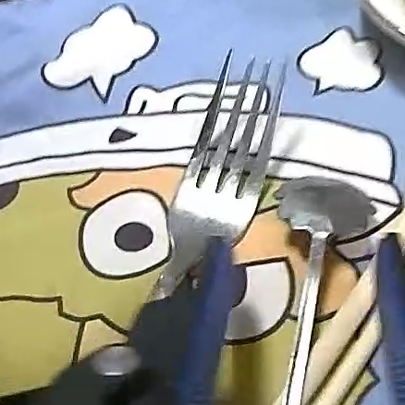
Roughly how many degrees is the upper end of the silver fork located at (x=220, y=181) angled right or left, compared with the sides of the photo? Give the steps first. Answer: Ends: upper (x=278, y=62); lower (x=163, y=302)
Result: Right by 26 degrees.
